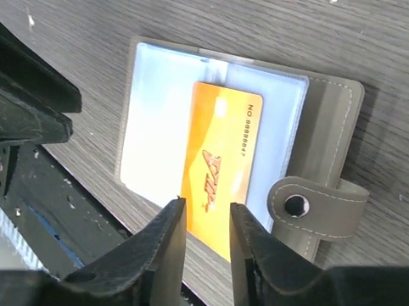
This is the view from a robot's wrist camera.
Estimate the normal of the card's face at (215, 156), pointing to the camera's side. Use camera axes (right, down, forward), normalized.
[-0.78, 0.04, -0.63]
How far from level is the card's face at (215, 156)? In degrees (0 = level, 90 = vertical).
12°
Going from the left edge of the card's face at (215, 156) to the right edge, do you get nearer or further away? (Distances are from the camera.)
Nearer
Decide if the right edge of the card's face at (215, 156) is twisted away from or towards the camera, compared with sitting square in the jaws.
Towards the camera
